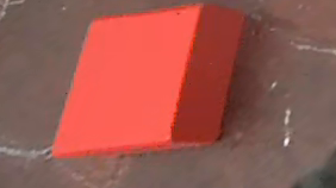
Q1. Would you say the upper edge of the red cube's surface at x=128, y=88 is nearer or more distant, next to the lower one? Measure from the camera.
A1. More distant.

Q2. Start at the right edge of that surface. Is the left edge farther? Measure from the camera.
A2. Yes.

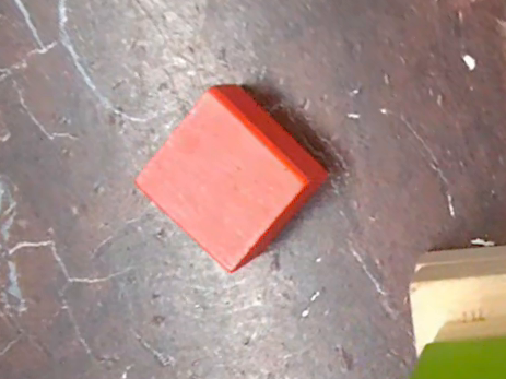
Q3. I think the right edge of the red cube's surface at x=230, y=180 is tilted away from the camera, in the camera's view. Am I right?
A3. No.

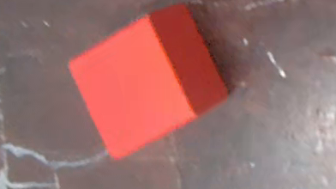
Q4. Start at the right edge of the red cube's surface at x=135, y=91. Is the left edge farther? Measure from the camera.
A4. Yes.

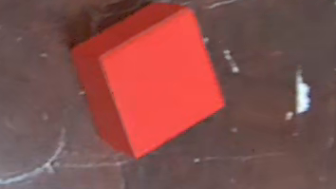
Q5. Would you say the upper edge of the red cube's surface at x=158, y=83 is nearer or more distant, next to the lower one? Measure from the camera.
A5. Nearer.

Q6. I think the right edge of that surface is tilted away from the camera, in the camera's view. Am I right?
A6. Yes.

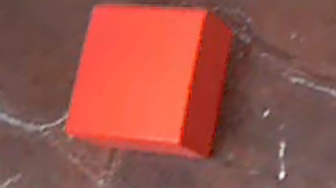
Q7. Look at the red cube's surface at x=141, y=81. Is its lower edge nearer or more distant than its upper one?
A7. Nearer.

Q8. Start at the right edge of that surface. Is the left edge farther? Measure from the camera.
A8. Yes.

